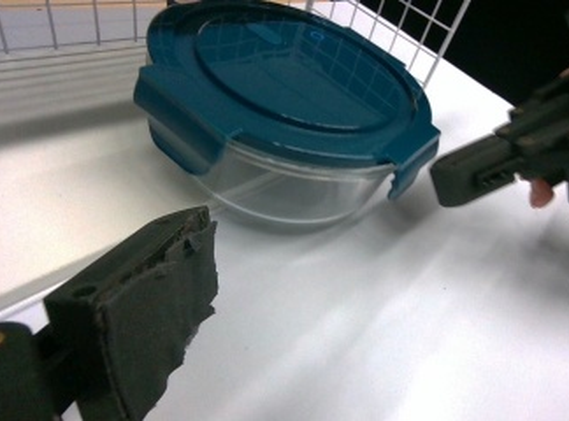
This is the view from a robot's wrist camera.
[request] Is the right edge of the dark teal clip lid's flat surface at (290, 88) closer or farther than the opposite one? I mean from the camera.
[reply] farther
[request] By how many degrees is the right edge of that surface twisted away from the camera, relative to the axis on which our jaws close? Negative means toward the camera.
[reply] 19
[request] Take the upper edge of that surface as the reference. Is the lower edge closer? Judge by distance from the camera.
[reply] yes
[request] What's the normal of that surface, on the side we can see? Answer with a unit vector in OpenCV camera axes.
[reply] [0.19, -0.65, -0.74]
